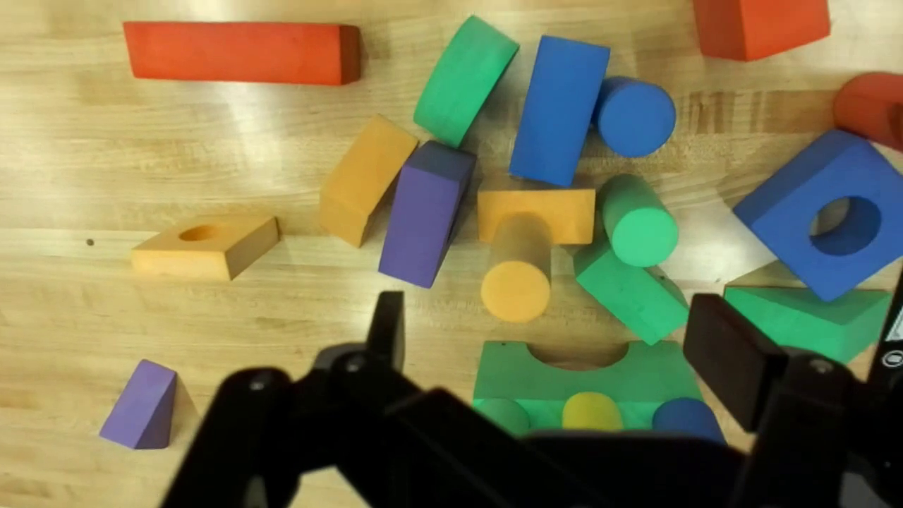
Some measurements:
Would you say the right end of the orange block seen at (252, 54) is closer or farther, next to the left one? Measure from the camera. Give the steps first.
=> Ends: right (360, 54); left (128, 53)
Axis, left to right (right, down, forward): x=0.99, y=0.06, z=-0.15
Result: closer
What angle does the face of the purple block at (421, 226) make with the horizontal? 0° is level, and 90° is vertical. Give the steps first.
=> Normal (right, down, forward): x=-0.16, y=0.37, z=-0.92
Up: x=-0.17, y=0.37, z=-0.91
Result: 1°
